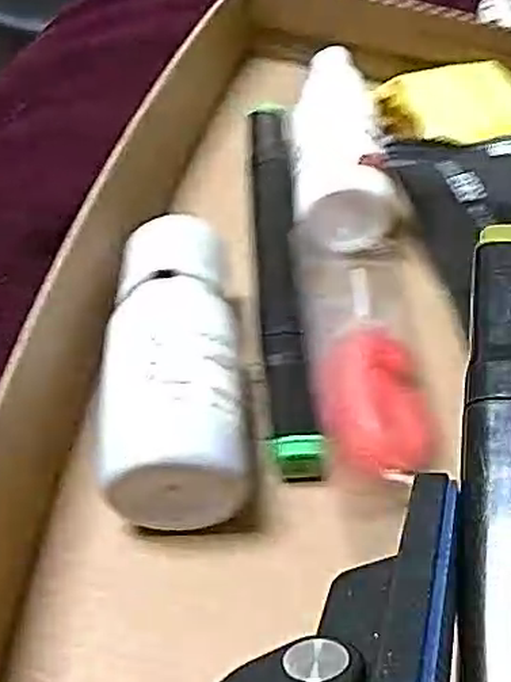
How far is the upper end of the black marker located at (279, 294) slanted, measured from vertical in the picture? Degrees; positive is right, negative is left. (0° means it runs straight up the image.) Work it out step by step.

Ends: upper (267, 108); lower (299, 481)
Result: -5

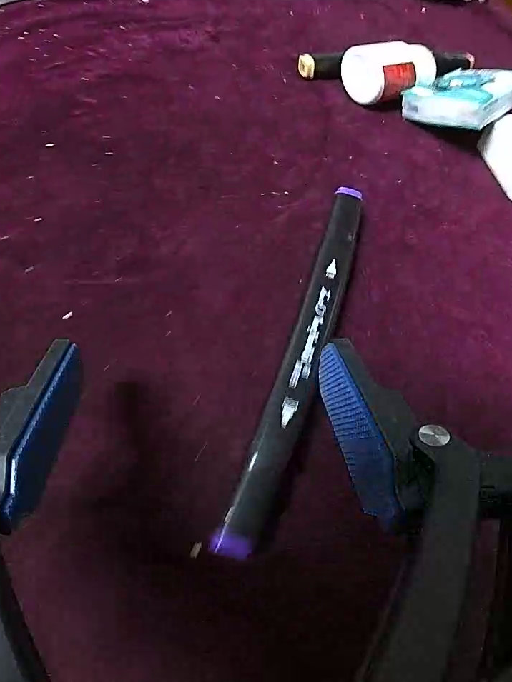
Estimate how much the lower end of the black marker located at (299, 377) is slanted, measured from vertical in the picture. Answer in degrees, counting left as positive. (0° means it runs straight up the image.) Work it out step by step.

Ends: lower (229, 558); upper (351, 188)
Result: 18

